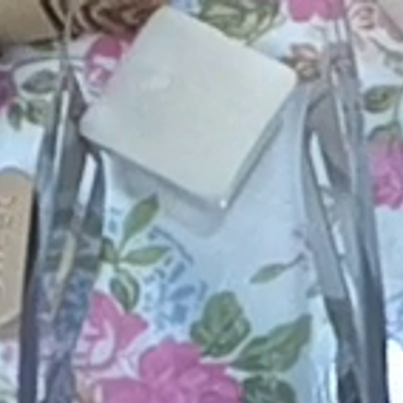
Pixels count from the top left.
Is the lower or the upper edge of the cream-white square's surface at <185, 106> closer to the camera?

Lower.

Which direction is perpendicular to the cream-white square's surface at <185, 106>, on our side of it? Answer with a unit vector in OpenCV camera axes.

[-0.02, -0.24, -0.97]

